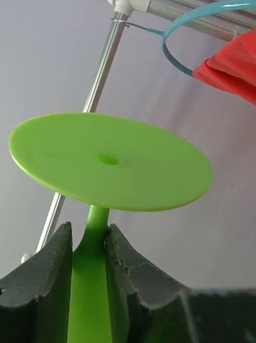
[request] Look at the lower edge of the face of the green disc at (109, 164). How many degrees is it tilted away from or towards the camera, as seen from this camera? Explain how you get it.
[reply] Normal (right, down, forward): [0.19, -0.81, -0.56]
Result: Towards the camera by 56°.
